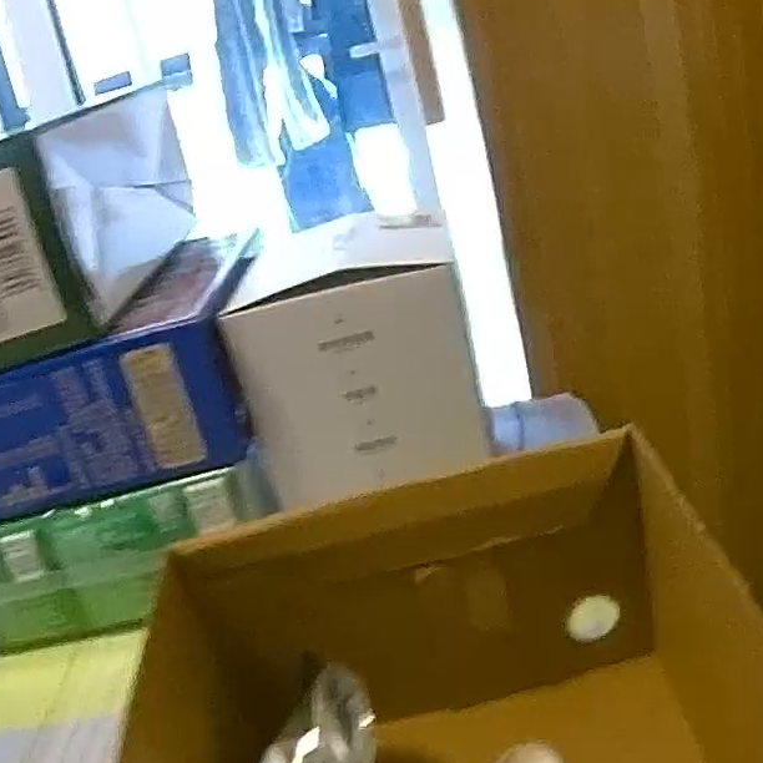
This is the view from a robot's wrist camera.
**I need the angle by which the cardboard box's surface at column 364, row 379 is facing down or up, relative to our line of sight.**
22° down.

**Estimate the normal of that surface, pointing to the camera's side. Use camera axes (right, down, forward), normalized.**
(-0.01, 0.38, -0.92)

